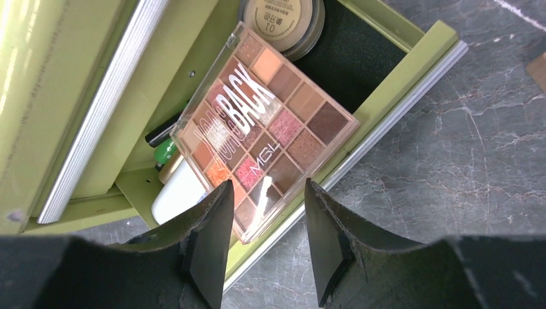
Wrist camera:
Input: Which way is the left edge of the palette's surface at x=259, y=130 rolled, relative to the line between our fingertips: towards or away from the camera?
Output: away
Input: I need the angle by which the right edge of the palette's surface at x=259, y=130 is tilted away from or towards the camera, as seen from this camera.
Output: towards by 31°
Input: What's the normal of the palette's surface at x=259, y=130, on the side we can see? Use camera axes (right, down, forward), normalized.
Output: [-0.47, -0.08, -0.88]
